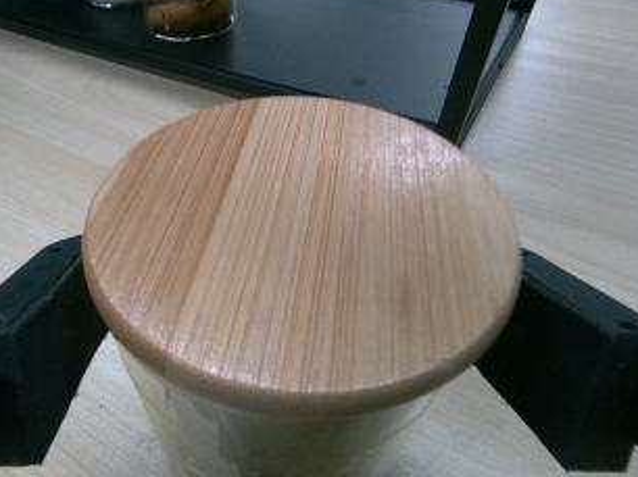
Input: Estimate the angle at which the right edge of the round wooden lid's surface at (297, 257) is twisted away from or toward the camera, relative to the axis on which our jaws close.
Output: 1° toward the camera
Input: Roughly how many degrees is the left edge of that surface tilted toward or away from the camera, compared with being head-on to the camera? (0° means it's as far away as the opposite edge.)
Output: 6° toward the camera
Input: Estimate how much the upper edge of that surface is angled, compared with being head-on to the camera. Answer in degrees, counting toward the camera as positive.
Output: -40
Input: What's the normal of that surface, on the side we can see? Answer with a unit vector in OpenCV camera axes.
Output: x=0.11, y=-0.67, z=-0.73
